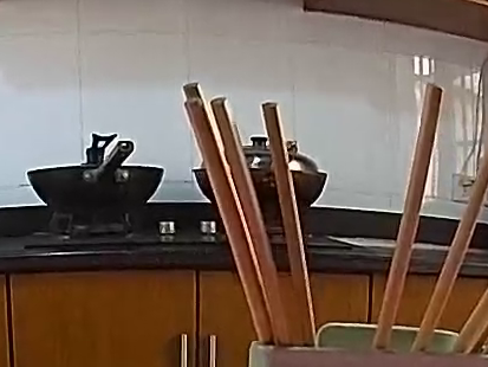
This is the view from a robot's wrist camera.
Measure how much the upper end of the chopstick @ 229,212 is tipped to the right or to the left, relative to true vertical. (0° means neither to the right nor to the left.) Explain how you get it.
Ends: upper 187,84; lower 266,343
Axis, lower to upper (right, down, forward): [-0.24, -0.90, -0.36]
Up: [0.03, -1.00, 0.05]
Result: 18 degrees left

